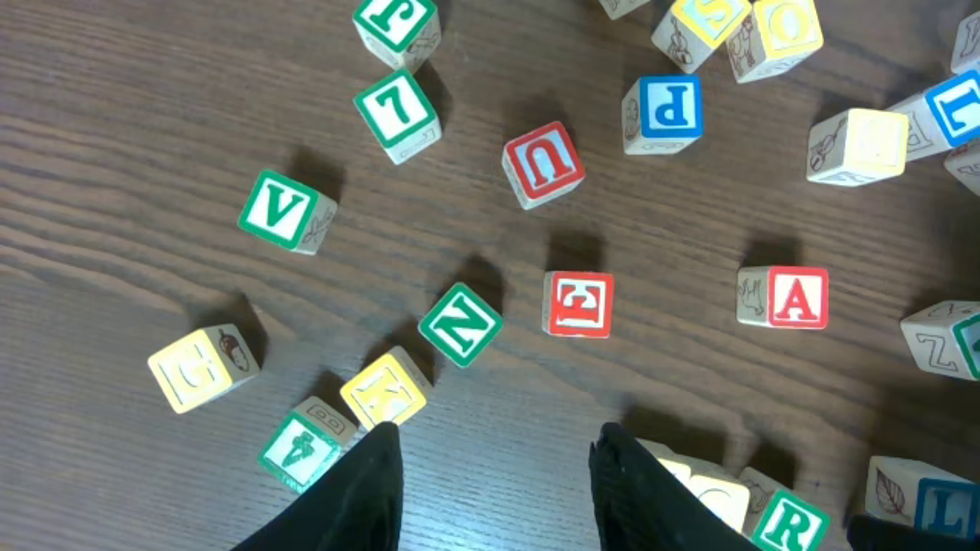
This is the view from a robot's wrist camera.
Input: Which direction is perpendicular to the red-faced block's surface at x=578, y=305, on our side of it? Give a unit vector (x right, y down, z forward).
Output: x=0.00, y=-0.02, z=-1.00
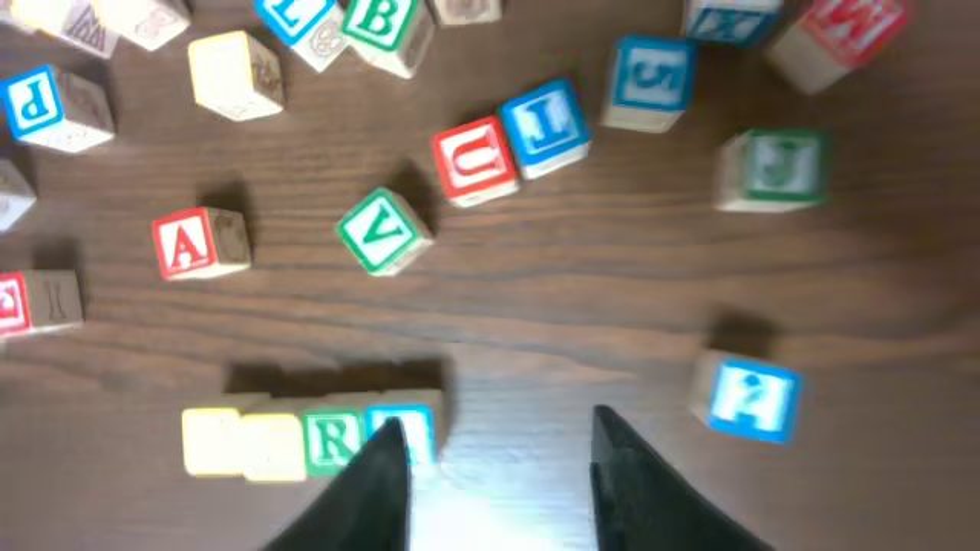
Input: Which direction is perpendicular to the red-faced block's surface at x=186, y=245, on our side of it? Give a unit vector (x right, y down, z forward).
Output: x=-0.11, y=0.01, z=-0.99
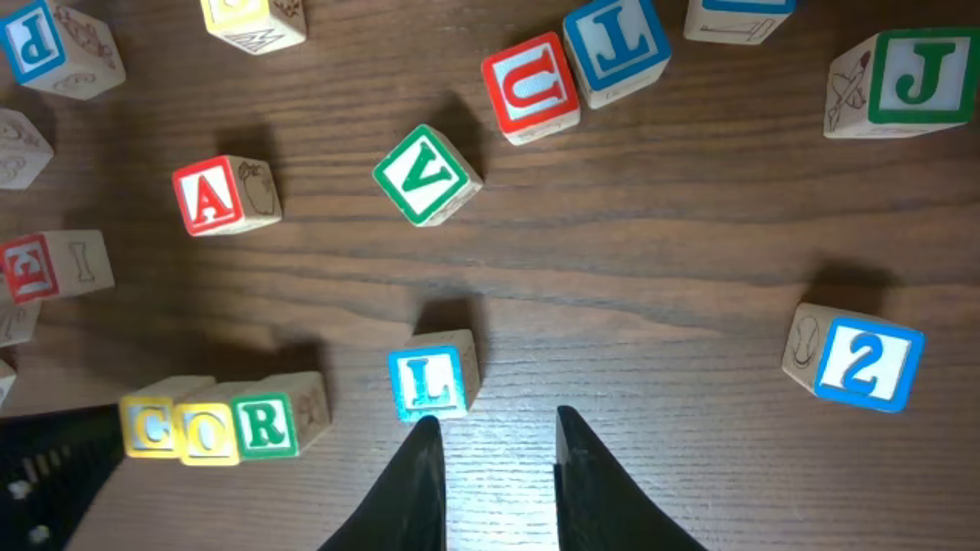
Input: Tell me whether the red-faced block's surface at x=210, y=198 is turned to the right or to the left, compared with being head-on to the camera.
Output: left
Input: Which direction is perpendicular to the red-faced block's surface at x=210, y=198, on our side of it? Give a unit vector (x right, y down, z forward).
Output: x=-0.18, y=0.12, z=-0.98
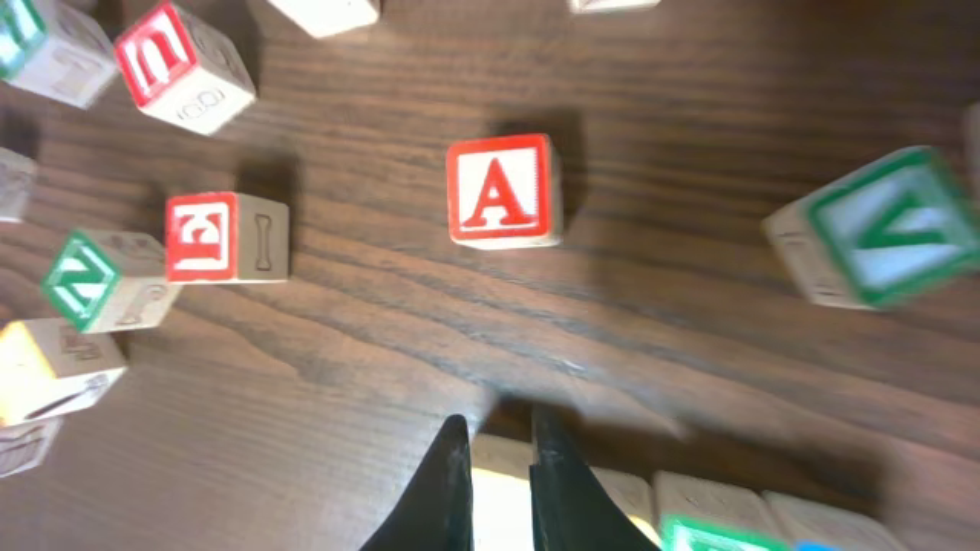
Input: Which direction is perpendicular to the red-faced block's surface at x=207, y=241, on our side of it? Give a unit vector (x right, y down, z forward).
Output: x=-0.26, y=-0.02, z=-0.97
